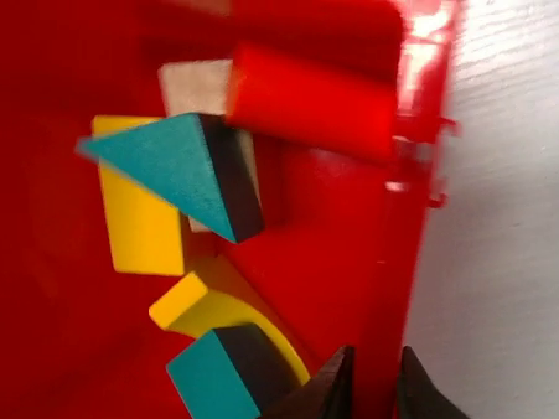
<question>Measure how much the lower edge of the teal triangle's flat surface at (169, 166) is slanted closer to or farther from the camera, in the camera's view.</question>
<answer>5 deg farther from the camera</answer>
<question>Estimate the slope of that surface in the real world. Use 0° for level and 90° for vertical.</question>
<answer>4 deg</answer>
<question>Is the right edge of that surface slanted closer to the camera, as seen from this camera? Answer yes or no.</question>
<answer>yes</answer>
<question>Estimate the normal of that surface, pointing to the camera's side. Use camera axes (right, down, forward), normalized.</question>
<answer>[-0.37, 0.14, -0.92]</answer>
